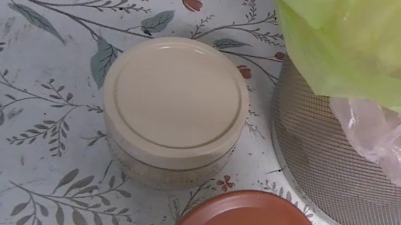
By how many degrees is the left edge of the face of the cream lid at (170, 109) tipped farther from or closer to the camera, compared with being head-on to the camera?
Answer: closer by 6 deg
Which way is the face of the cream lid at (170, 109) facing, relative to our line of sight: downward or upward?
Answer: up
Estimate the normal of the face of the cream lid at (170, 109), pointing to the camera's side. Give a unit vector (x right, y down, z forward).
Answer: x=0.14, y=-0.38, z=-0.91
